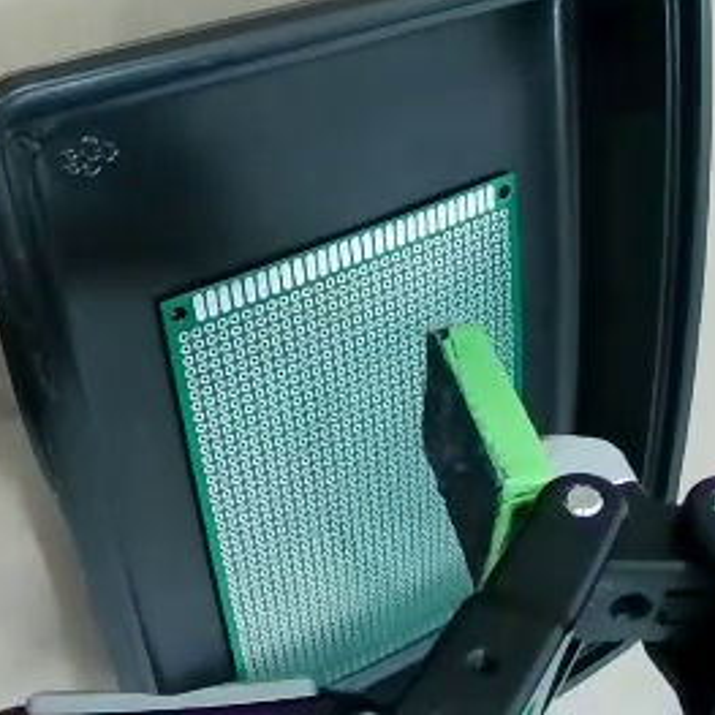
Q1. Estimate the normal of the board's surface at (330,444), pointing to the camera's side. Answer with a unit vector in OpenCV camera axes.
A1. [0.55, 0.41, -0.73]

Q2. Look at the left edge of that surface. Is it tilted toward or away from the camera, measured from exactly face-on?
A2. toward

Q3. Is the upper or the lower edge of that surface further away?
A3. lower

